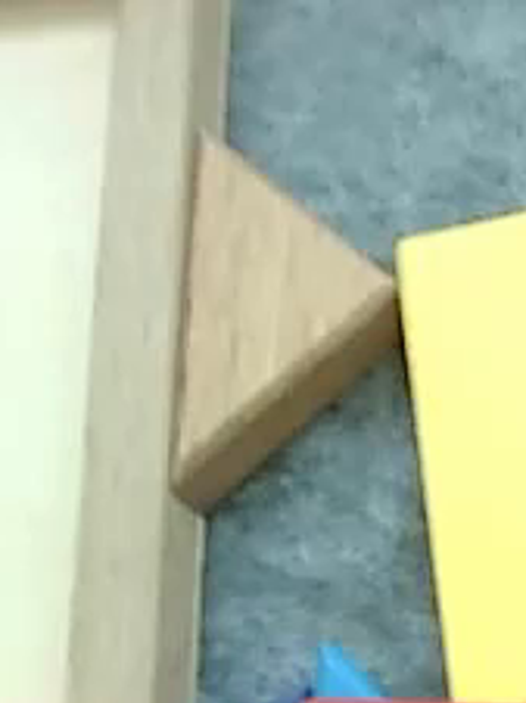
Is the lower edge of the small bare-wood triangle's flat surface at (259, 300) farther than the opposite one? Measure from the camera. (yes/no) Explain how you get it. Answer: Normal (right, down, forward): [-0.39, -0.51, -0.77]
Result: no
